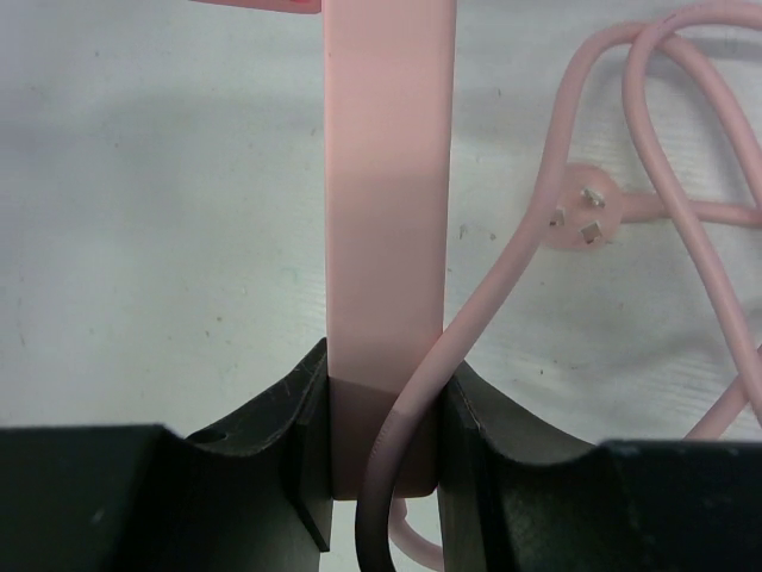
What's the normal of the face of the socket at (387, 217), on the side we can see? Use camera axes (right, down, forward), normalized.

(-0.03, 0.22, -0.98)

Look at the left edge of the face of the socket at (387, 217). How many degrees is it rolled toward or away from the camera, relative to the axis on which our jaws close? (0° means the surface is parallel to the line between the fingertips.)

0°

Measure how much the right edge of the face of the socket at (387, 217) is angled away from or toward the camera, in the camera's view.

1° toward

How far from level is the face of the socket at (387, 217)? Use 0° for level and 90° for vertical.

24°

